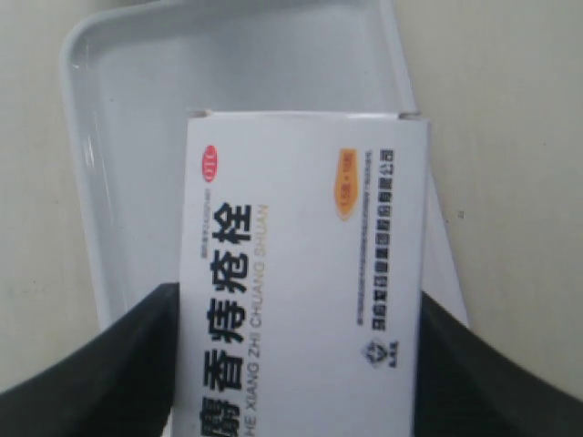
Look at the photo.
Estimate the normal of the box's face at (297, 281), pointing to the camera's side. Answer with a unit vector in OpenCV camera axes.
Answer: (-0.20, -0.02, -0.98)
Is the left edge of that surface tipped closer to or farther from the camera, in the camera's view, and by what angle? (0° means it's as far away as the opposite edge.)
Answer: 11 deg farther from the camera
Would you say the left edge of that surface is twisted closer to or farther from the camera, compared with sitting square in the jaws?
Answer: Farther from the camera
